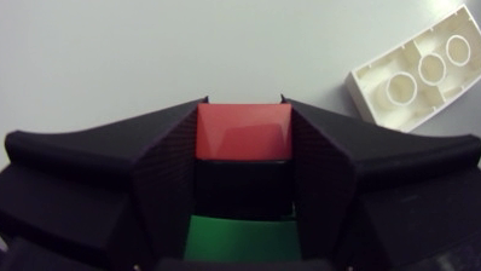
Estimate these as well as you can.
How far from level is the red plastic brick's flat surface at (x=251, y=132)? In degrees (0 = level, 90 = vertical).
10 degrees.
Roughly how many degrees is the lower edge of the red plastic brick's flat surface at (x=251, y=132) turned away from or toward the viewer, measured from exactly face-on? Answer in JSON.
{"direction": "away", "degrees": 3}
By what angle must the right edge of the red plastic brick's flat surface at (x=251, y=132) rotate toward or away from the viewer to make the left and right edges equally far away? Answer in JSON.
{"turn": "away", "degrees": 1}
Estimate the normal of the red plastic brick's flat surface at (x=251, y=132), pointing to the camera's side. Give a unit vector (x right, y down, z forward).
x=-0.06, y=0.06, z=-1.00
